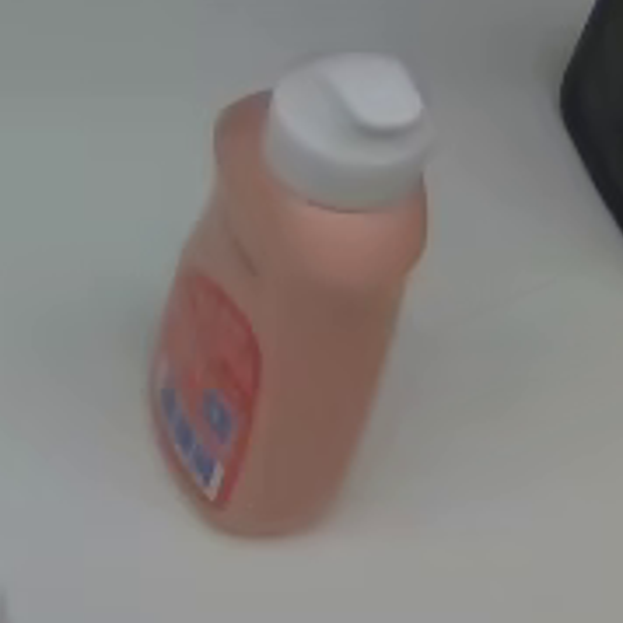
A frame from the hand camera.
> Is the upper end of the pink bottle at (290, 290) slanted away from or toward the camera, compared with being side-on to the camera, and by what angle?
toward the camera by 44 degrees
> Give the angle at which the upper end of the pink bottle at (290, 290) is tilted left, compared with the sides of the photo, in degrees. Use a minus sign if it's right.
-15
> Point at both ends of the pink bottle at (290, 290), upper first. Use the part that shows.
(356, 50) and (225, 530)
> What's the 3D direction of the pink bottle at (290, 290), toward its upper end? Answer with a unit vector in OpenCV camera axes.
[0.20, -0.70, -0.68]
